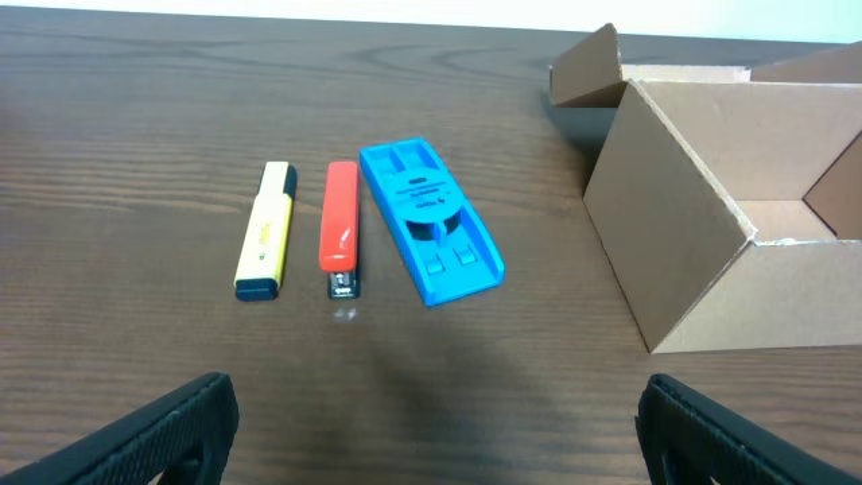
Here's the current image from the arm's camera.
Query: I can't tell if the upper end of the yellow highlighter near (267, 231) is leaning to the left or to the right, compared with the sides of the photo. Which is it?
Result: Right.
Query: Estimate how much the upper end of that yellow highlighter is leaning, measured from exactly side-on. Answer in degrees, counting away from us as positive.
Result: 44
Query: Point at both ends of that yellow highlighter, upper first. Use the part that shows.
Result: (280, 160) and (253, 302)
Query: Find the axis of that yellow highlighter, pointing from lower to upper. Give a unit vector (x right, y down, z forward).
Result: x=-0.11, y=-0.74, z=0.66
